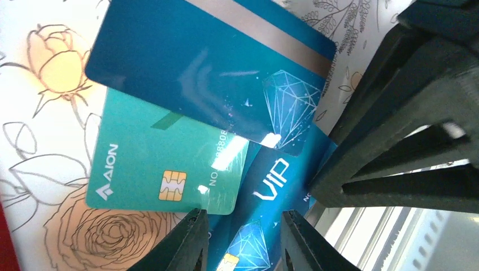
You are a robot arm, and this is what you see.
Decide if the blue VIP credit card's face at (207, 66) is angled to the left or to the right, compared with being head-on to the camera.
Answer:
To the right
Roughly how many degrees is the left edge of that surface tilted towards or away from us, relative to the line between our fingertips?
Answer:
Towards us by 24 deg
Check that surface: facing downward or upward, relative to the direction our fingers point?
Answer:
Upward
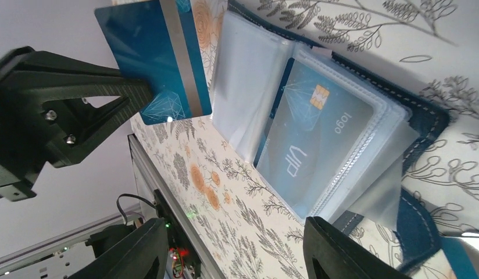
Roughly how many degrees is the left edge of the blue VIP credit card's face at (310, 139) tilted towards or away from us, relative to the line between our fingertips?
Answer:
Away from us by 53 deg
